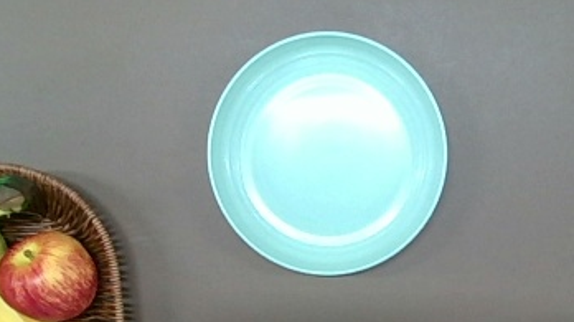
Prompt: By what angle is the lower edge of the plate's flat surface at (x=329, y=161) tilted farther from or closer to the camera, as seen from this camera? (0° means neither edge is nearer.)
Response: Closer to the camera by 2 deg.

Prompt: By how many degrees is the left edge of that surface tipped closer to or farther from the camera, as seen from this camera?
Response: Farther from the camera by 4 deg.

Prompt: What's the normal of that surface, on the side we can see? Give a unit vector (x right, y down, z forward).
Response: x=-0.13, y=-0.03, z=-0.99

